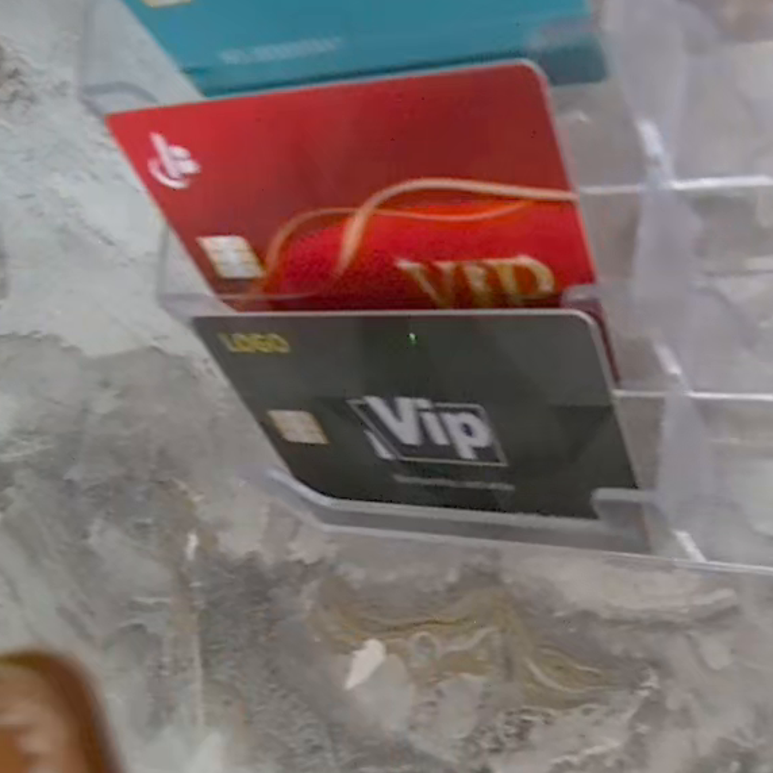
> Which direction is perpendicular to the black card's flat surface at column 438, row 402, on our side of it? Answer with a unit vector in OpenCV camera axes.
[-0.45, 0.66, -0.60]
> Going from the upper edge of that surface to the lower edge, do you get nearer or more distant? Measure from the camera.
more distant
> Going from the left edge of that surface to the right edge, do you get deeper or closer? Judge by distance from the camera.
closer
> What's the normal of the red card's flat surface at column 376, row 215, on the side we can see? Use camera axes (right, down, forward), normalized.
[-0.45, 0.66, -0.60]
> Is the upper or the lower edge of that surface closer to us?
upper
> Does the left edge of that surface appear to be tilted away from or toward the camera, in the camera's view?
away
